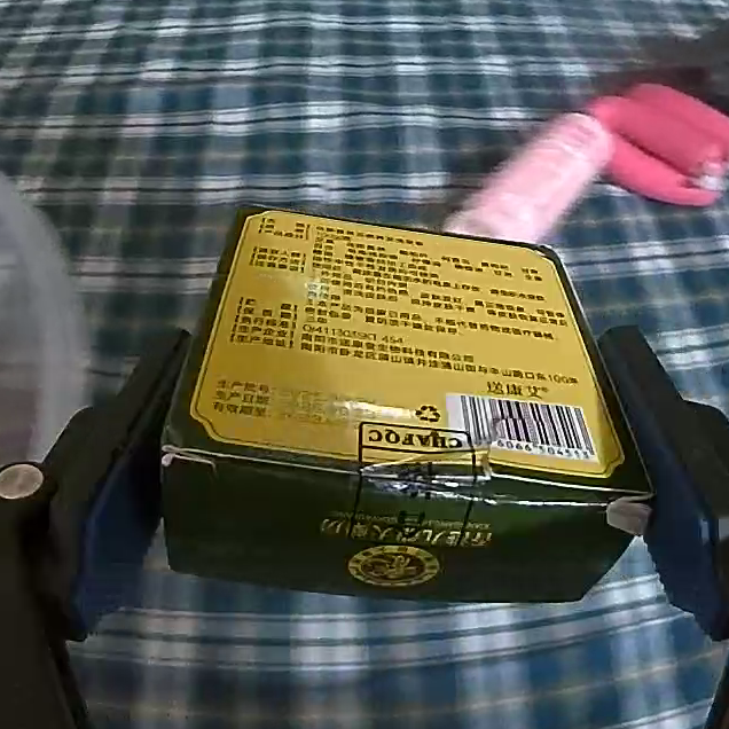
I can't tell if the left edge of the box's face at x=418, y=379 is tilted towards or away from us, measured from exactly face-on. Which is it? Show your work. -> Normal (right, down, forward): x=0.11, y=-0.69, z=-0.72
Result: towards us
